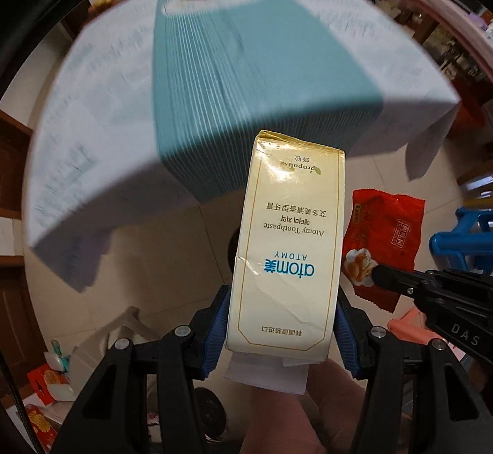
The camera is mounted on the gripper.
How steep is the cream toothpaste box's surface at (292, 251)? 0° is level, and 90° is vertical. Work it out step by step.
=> Normal (right, down, forward): [-0.13, -0.18, -0.98]
Up: [-0.07, -0.11, -0.99]
Result: 5°
